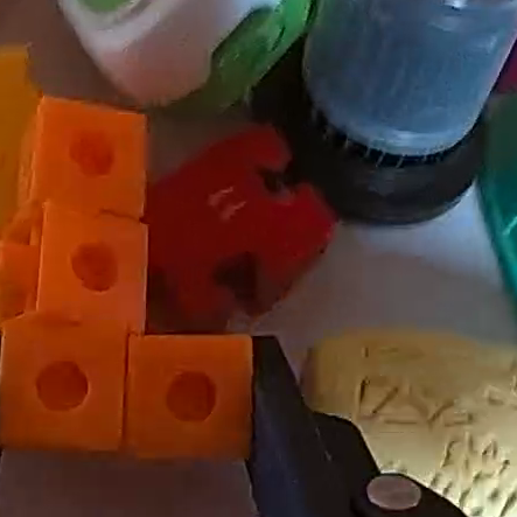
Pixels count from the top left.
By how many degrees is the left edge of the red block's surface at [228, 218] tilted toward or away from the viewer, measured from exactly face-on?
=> 6 degrees toward
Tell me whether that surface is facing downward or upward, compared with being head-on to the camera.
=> up
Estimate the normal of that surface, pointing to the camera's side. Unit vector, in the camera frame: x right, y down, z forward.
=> [0.14, -0.42, -0.90]
